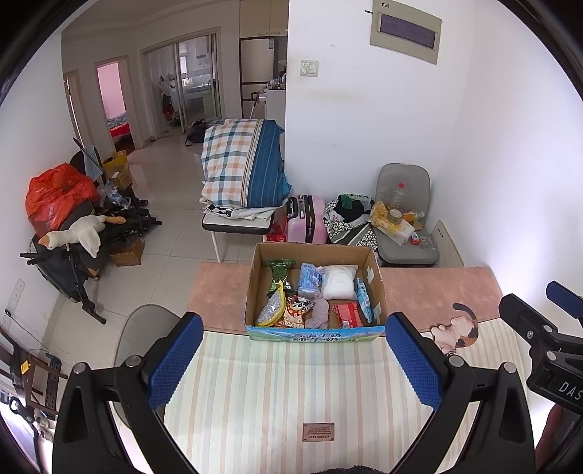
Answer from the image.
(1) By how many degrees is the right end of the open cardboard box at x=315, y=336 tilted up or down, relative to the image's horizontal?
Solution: 0 degrees.
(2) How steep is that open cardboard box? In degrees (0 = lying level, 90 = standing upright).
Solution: 2 degrees.
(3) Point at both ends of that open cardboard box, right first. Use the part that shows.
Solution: x=385, y=332 and x=245, y=333
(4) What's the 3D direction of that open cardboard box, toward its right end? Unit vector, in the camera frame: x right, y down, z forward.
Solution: [1.00, 0.01, -0.03]
